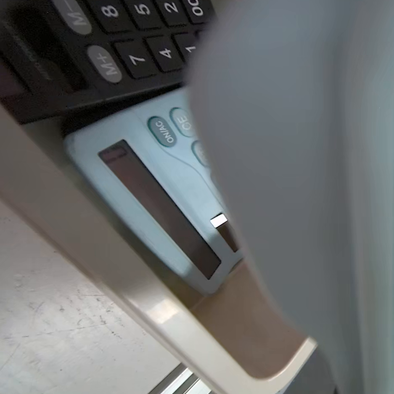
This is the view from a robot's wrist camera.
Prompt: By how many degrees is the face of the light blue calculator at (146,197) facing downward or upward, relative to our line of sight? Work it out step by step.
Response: Normal (right, down, forward): (0.44, 0.04, -0.90)
Result: 3 degrees down

